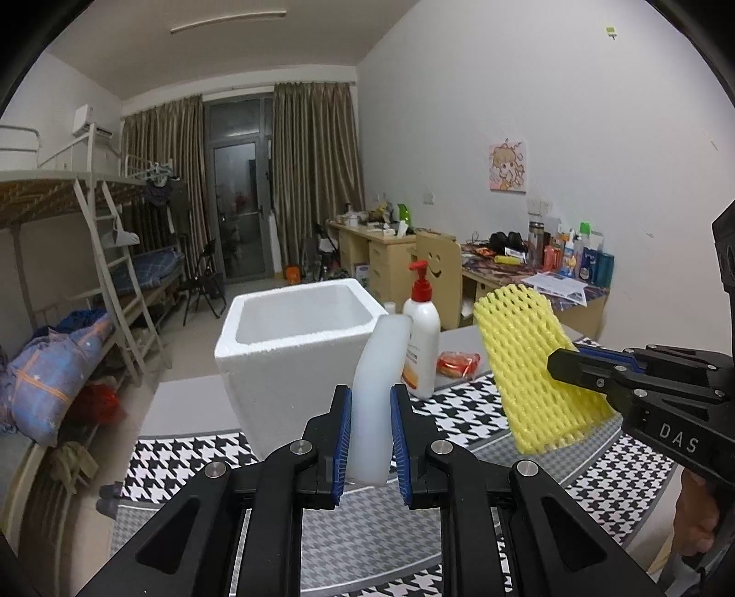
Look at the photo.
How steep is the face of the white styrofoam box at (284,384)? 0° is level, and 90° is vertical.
89°

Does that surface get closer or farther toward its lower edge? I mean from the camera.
farther

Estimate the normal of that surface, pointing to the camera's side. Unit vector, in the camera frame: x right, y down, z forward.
(0.30, 0.34, -0.89)

